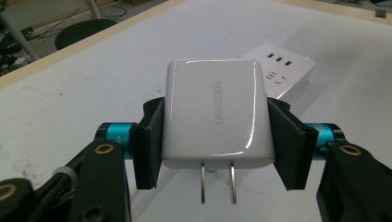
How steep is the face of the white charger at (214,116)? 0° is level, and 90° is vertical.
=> 18°
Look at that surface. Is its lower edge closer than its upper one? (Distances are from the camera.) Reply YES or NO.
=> YES
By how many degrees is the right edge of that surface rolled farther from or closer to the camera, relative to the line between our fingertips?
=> Closer by 1°
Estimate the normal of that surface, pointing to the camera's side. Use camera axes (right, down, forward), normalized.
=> [-0.02, -0.42, -0.91]
